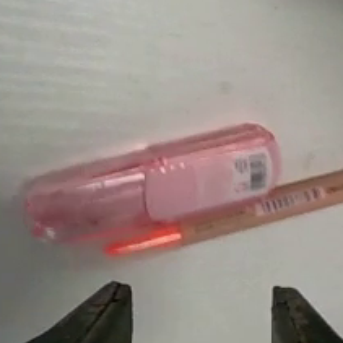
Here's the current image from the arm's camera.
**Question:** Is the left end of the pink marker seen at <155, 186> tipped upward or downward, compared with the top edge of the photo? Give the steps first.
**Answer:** Ends: left <26, 217>; right <279, 157>
Result: Down.

